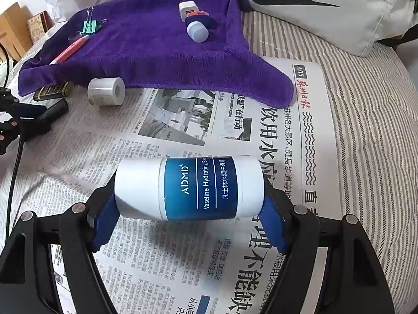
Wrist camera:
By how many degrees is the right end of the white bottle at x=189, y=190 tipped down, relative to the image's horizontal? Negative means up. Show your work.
Ends: right x=264, y=183; left x=114, y=189
Result: -2
